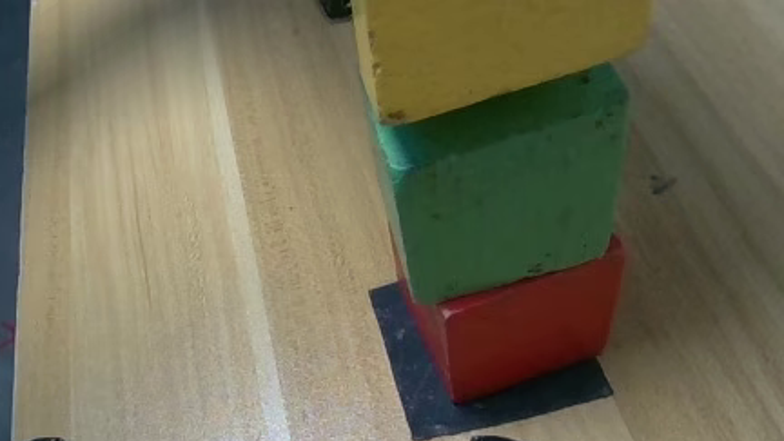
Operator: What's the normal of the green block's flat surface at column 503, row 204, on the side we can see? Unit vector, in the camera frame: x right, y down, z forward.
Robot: x=0.24, y=0.66, z=-0.72
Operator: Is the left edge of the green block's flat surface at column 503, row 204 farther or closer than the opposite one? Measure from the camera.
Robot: Closer.
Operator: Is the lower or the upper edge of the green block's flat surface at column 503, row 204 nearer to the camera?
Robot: The upper edge.
